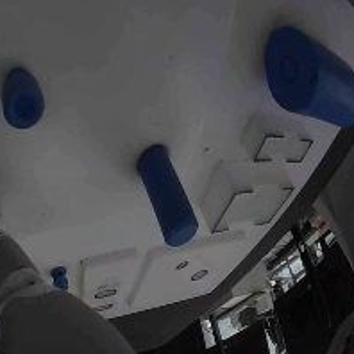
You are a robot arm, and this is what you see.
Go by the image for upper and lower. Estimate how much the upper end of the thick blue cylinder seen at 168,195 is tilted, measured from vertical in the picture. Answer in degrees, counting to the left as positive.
23
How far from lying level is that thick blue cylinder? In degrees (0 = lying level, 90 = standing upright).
87°
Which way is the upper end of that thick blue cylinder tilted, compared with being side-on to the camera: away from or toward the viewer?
away from the viewer
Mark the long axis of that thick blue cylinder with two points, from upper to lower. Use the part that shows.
147,149 and 186,242
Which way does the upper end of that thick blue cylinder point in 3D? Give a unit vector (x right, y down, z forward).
x=-0.44, y=-0.76, z=0.48
